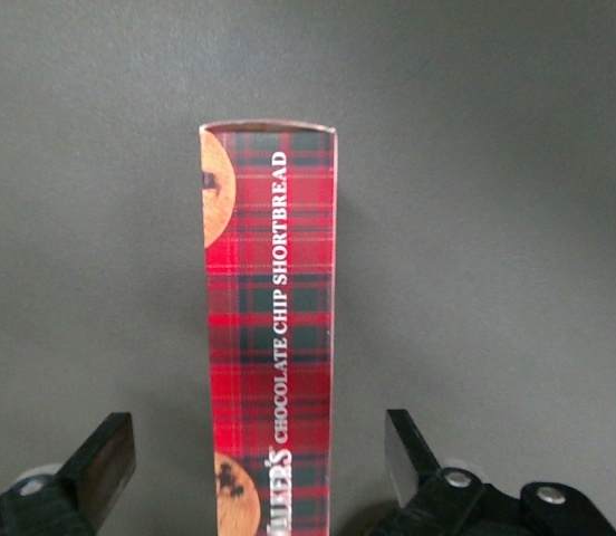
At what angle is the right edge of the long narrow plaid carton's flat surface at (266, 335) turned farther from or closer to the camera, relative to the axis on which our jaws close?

3 deg farther from the camera

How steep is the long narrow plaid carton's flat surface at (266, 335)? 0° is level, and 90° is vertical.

2 deg

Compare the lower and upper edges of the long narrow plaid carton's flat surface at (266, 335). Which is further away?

The lower edge

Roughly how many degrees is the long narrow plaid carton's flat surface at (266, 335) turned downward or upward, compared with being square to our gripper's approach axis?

3 deg downward

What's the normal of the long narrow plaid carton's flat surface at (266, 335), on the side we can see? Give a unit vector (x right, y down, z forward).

x=0.11, y=0.20, z=-0.98

